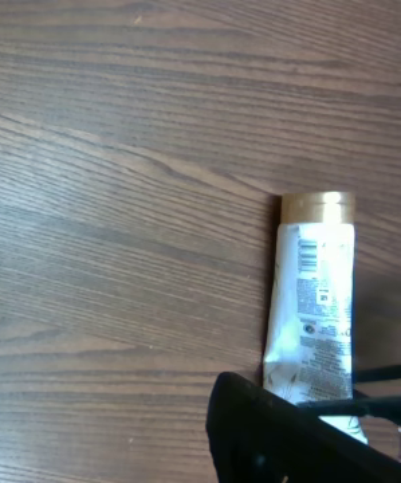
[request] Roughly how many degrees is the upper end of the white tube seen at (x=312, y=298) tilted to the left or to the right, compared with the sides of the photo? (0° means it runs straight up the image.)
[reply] Right by 5°.
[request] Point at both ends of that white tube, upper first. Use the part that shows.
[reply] (x=322, y=192) and (x=302, y=405)
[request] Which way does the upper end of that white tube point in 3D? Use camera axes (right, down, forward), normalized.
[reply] (0.07, -1.00, 0.00)
